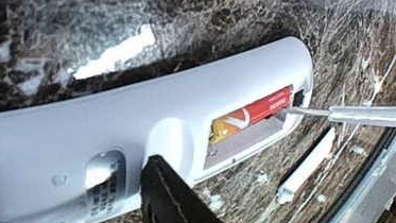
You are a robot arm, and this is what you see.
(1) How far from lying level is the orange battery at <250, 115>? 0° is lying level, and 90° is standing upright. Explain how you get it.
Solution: Ends: left <206, 135>; right <292, 94>
Axis, right to left (right, down, forward): [-0.77, 0.27, -0.57]
Up: [0.66, 0.44, -0.61]
Result: 2°
